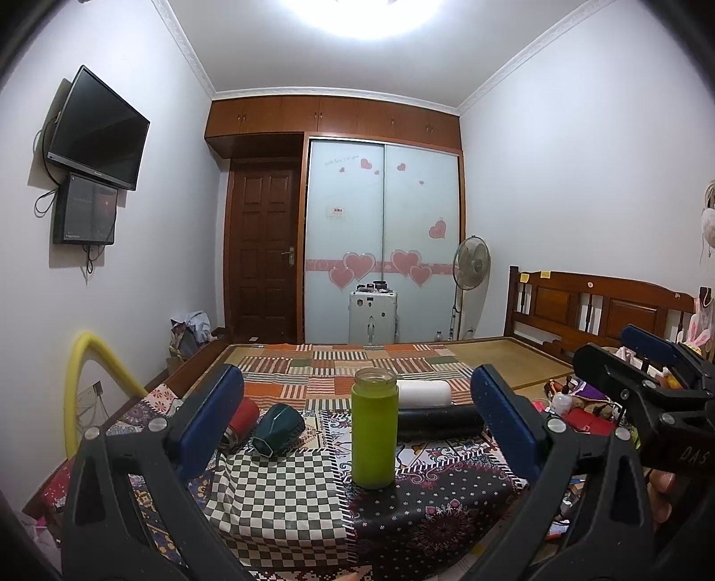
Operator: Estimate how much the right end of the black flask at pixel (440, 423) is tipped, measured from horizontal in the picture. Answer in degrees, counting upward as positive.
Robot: 5
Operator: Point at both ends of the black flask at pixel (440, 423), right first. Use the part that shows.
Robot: (483, 418) and (397, 426)
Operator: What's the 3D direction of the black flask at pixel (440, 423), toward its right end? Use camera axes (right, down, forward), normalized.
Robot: x=1.00, y=0.00, z=-0.03
